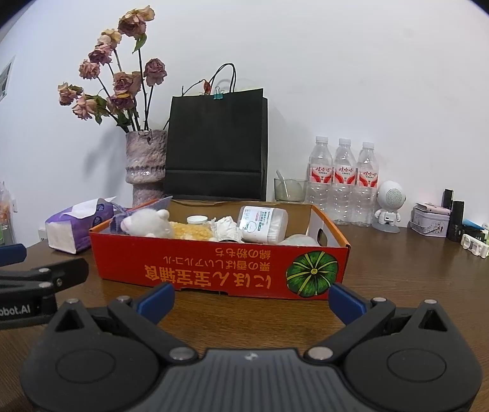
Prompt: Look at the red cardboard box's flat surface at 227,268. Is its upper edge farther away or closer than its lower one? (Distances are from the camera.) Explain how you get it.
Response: Normal (right, down, forward): x=-0.10, y=0.27, z=-0.96
Result: closer

